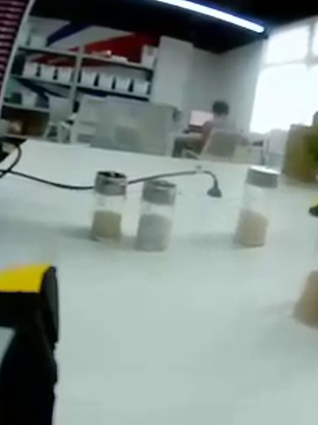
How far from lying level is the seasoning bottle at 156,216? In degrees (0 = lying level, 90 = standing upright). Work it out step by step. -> Ends: upper 161,180; lower 151,252
Axis, lower to upper (right, down, forward): x=0.14, y=-0.95, z=-0.29
Up: x=0.14, y=-0.93, z=-0.33
Result: 88°
